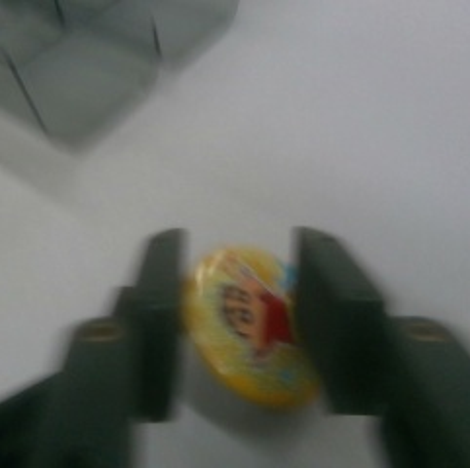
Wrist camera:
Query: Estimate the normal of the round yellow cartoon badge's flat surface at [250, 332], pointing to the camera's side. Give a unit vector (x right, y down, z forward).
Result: x=0.08, y=-0.46, z=-0.88
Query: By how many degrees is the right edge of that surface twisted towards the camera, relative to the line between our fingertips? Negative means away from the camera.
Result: 0
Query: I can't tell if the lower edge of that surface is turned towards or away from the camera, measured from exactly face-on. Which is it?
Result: Towards.
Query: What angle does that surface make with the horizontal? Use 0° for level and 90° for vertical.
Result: 8°.
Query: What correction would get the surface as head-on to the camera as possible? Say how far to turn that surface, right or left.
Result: Turn it 7° left.
